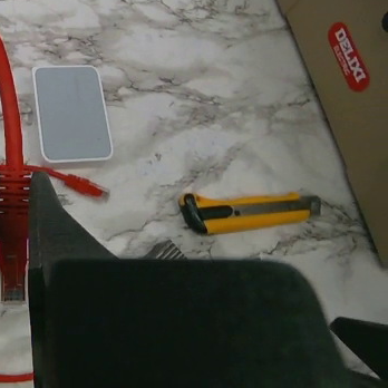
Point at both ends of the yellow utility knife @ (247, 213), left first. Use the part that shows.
(181, 218) and (321, 206)
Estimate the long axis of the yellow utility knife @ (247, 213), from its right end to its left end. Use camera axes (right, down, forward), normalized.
[-0.86, 0.09, -0.50]
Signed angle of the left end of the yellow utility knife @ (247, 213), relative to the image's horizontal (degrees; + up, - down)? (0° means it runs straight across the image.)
-5
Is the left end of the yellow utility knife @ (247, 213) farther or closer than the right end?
Closer.
